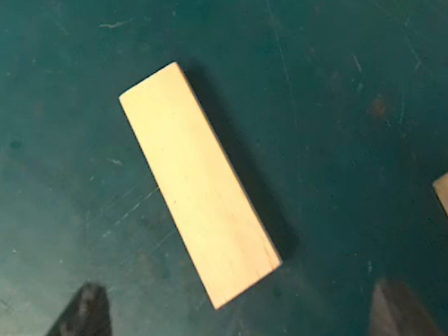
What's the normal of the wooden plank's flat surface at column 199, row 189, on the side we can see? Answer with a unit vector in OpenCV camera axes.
[-0.13, -0.15, -0.98]

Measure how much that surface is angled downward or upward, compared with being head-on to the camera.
7° up

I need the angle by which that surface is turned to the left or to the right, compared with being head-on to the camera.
10° left

